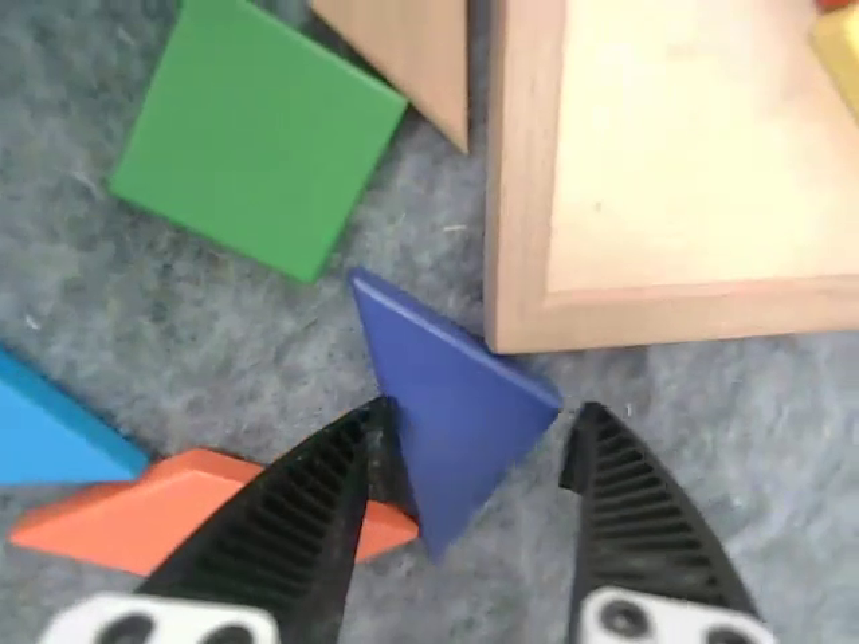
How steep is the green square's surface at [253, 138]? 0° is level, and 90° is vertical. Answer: 1 deg
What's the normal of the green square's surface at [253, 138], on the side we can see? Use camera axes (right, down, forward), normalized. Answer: (0.23, 0.35, -0.91)
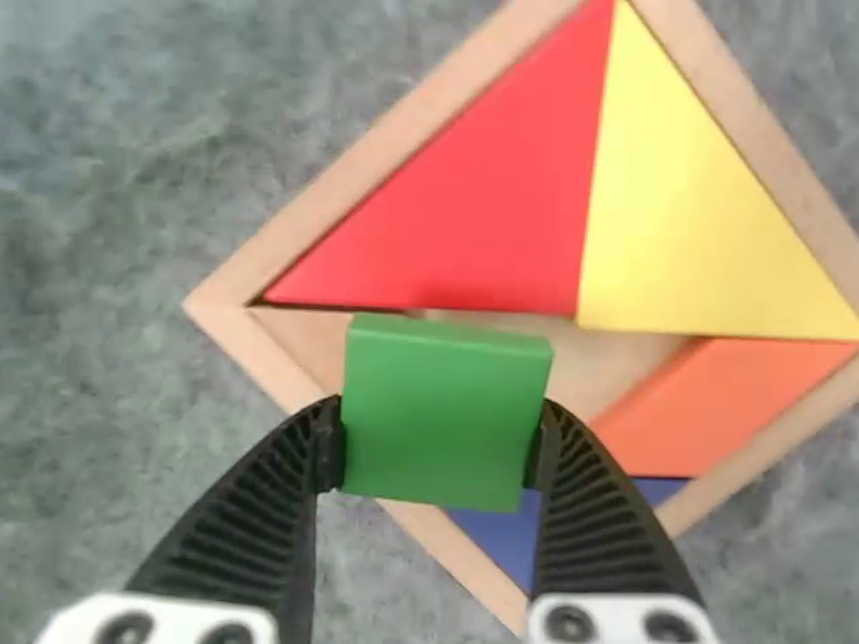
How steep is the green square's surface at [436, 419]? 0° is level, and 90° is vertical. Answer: 6 deg
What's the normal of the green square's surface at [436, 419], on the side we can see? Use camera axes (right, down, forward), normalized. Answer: (-0.02, 0.32, -0.95)
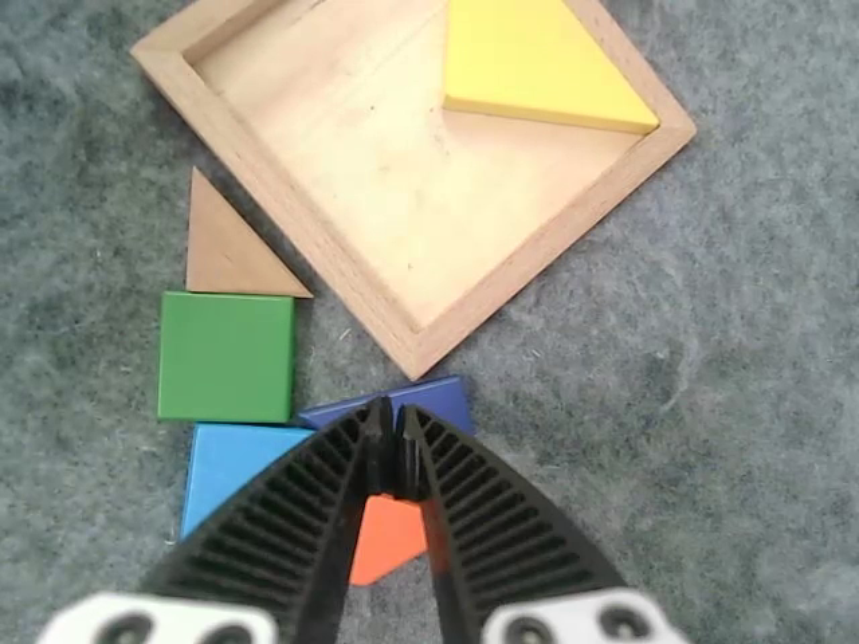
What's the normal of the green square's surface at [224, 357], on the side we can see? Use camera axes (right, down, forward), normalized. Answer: (0.14, -0.06, -0.99)
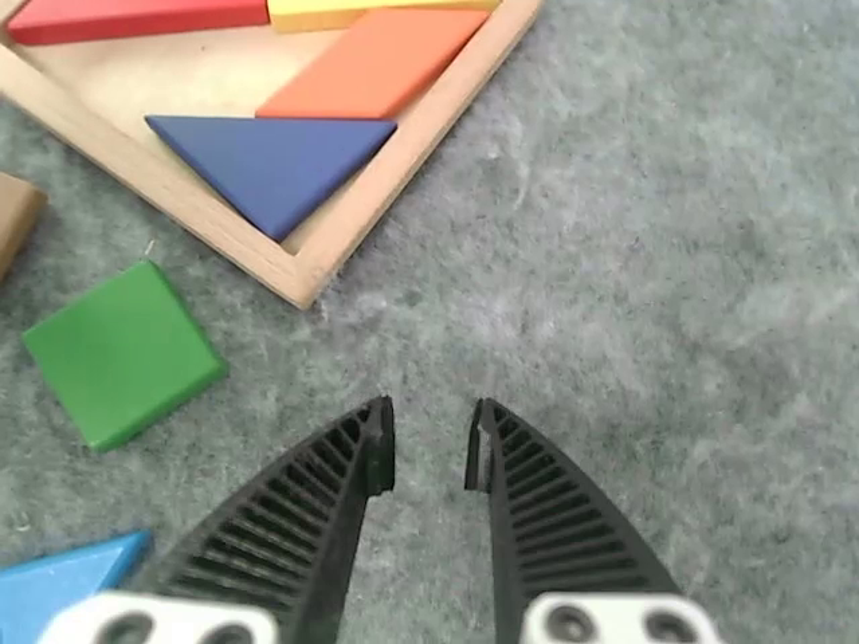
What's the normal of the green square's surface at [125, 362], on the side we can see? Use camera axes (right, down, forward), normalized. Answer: (0.08, -0.18, -0.98)
